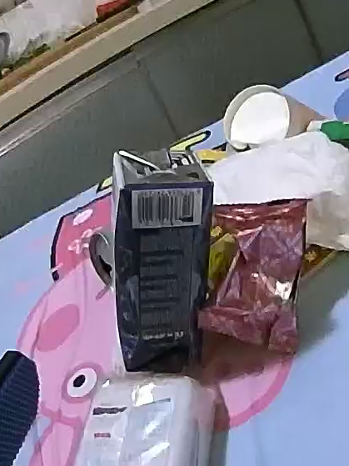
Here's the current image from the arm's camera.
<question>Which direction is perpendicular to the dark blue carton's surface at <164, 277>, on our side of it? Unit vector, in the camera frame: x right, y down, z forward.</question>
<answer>[0.18, 0.50, -0.85]</answer>
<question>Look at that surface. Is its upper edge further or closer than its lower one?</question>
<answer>Closer.</answer>
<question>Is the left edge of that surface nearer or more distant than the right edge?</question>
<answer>Nearer.</answer>
